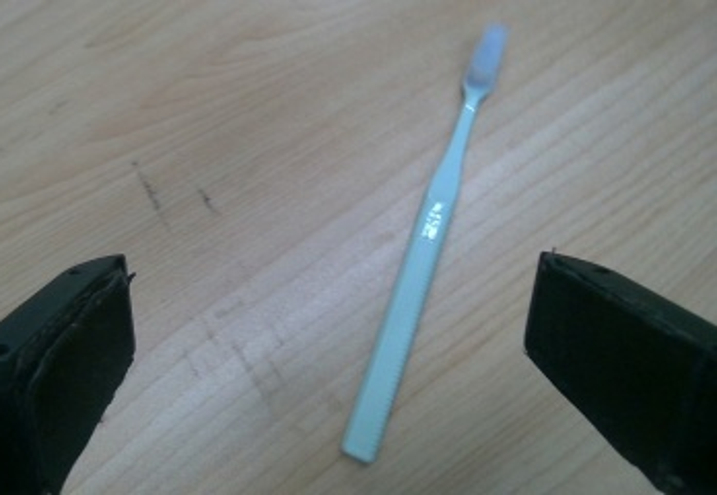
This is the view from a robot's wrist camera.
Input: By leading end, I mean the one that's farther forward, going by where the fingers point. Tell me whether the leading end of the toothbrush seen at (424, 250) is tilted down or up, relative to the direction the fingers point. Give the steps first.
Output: Ends: upper (494, 24); lower (357, 459)
Axis, lower to upper (right, down, forward): (0.32, -0.89, 0.32)
Fingers: (-0.16, -0.30, 0.94)
Result: up
